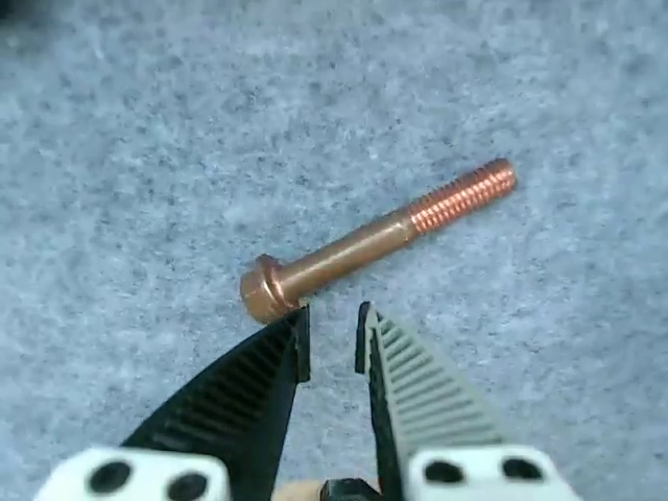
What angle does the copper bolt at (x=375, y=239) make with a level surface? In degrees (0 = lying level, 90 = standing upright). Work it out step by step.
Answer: Ends: left (x=244, y=303); right (x=515, y=172)
Axis, right to left (right, down, forward): x=-0.88, y=0.43, z=0.21
Up: x=-0.03, y=0.44, z=-0.90
Result: 2°
